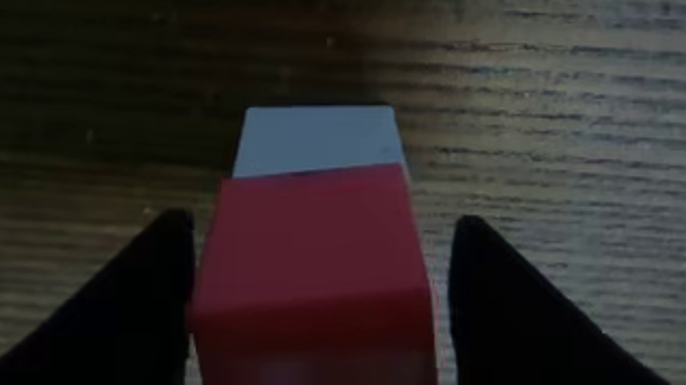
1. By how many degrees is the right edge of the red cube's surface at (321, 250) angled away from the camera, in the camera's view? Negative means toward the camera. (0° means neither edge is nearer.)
-4
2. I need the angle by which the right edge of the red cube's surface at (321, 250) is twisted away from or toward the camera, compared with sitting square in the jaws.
3 deg toward
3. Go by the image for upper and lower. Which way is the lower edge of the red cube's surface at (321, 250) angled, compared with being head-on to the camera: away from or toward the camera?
Toward
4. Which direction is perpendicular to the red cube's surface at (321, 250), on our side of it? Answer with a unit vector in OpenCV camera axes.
(-0.03, -0.83, -0.56)
